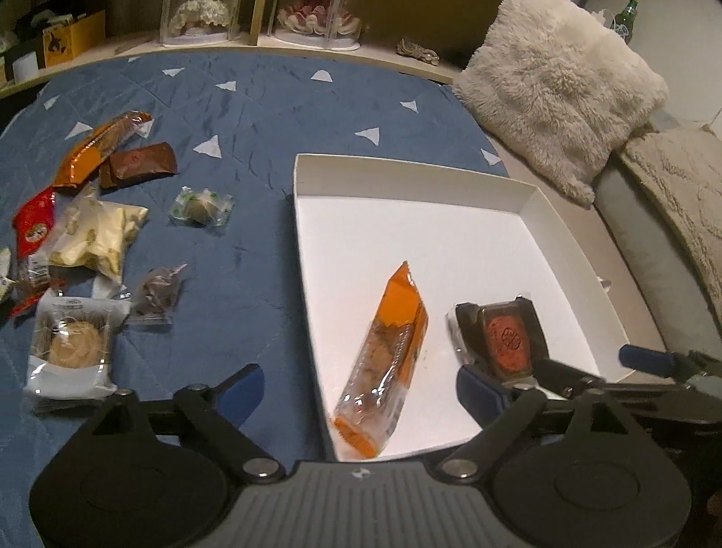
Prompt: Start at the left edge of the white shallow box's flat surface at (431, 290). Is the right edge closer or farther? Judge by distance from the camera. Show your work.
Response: Normal (right, down, forward): [0.24, -0.59, -0.77]
Result: Farther.

